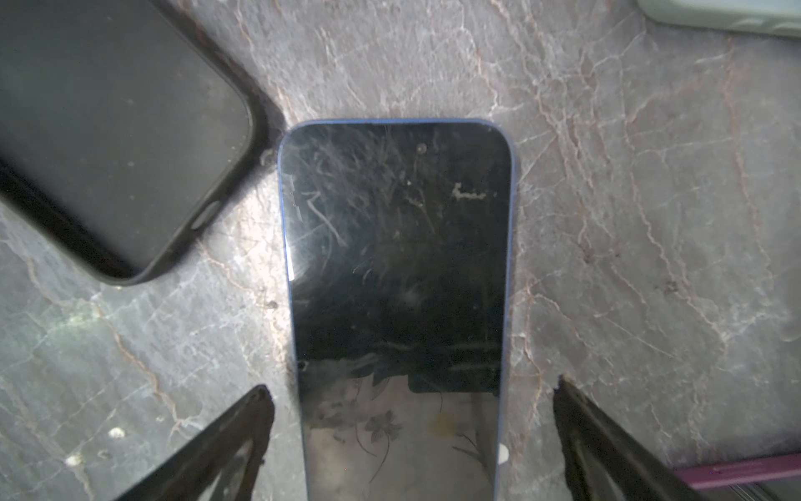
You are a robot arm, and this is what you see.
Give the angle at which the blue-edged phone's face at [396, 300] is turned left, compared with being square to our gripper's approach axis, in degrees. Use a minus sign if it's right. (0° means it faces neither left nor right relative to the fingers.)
-1
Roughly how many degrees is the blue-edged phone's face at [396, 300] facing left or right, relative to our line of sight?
1 degree left
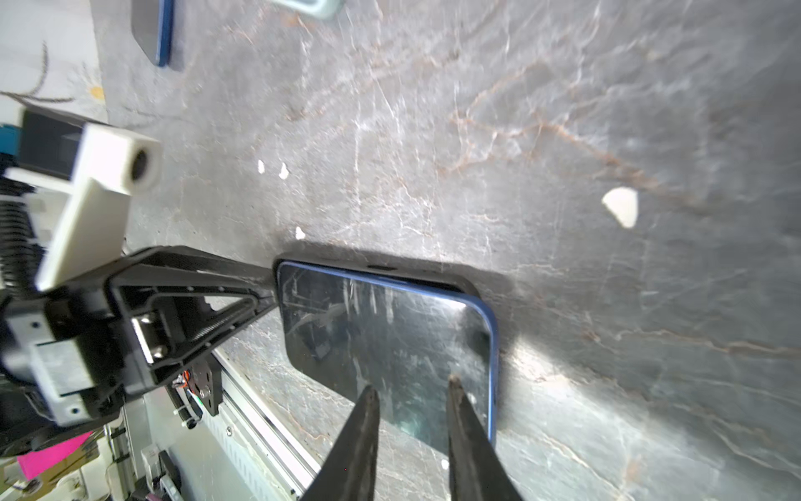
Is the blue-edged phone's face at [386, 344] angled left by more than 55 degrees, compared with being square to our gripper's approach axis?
no
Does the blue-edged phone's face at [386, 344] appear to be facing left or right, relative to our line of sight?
left
